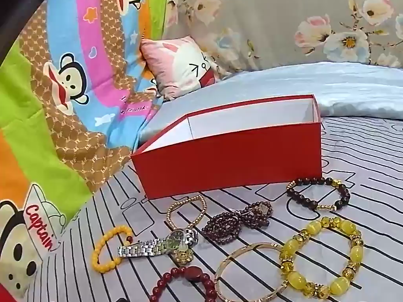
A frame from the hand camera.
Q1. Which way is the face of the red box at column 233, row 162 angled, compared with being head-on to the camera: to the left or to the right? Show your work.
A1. Normal (right, down, forward): (-0.32, 0.42, -0.85)
Result: left

